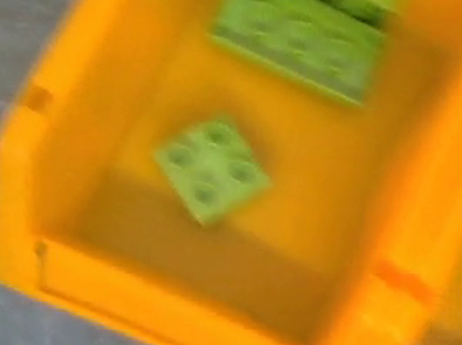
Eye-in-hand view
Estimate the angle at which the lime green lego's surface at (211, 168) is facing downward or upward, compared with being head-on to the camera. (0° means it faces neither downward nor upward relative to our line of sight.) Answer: 11° upward.
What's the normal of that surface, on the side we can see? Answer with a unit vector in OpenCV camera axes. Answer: x=0.05, y=-0.19, z=-0.98
